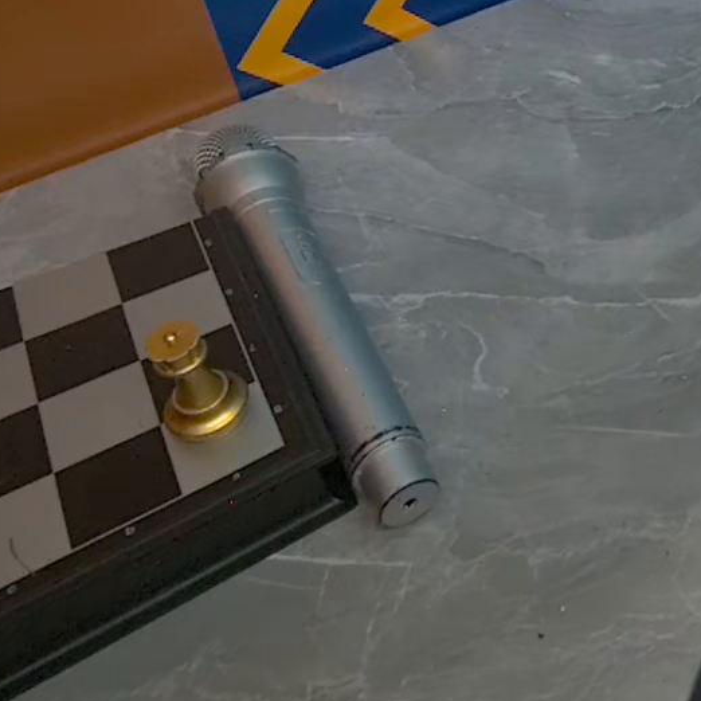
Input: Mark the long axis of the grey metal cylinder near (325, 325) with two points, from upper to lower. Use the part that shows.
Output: (231, 125) and (416, 518)
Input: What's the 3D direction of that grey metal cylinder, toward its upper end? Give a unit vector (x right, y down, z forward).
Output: [-0.35, -0.70, 0.62]
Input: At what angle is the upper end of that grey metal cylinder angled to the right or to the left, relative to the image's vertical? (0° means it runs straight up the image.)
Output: To the left by 25 deg
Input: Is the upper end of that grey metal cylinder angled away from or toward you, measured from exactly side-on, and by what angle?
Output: Away from me by 42 deg
